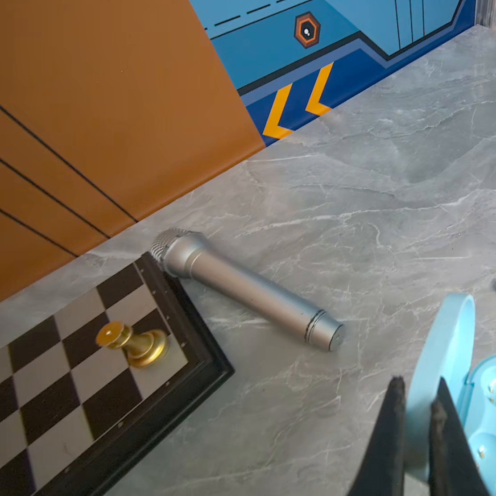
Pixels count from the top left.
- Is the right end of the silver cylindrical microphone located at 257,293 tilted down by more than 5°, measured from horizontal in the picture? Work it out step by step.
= Ends: right 339,341; left 158,236
Result: Yes
